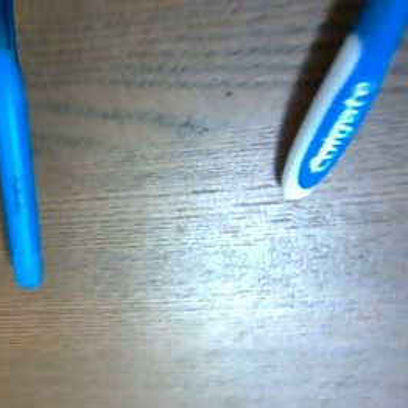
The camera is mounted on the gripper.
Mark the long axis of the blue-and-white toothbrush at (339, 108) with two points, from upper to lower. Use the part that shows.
(394, 0) and (295, 199)

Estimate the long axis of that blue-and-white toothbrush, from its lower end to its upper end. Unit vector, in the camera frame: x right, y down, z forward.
[0.22, -0.83, -0.51]

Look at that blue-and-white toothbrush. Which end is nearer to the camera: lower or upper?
the upper end

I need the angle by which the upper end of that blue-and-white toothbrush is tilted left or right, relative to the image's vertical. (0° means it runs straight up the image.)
26 deg right

